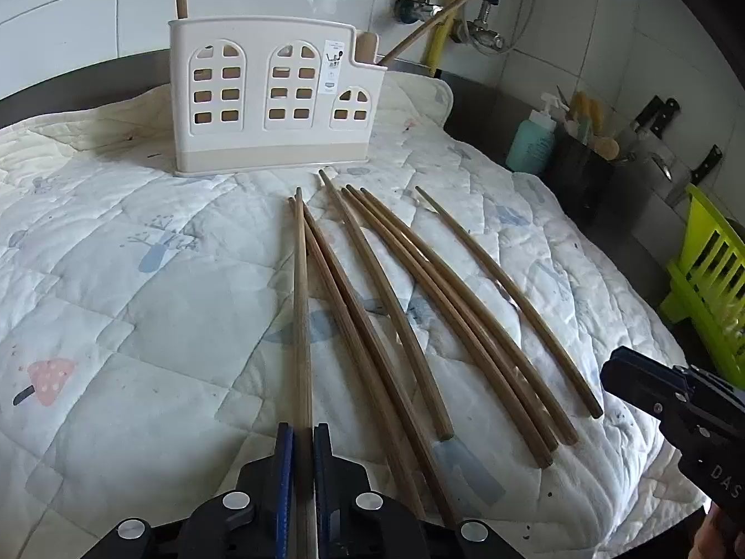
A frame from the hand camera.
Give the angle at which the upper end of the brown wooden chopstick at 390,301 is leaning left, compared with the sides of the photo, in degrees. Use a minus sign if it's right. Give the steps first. Ends: upper 321,170; lower 448,438
Result: 25
